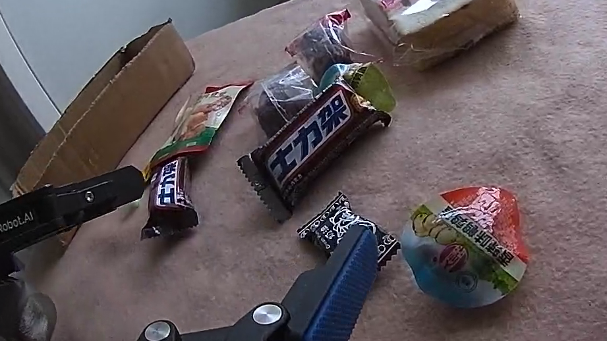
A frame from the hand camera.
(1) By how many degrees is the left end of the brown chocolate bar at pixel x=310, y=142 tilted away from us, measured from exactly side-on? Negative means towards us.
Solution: 1
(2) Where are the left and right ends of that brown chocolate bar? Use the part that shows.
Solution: x=255, y=197 and x=367, y=89
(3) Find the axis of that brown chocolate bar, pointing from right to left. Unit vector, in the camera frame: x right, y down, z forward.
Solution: x=-0.72, y=0.69, z=0.07
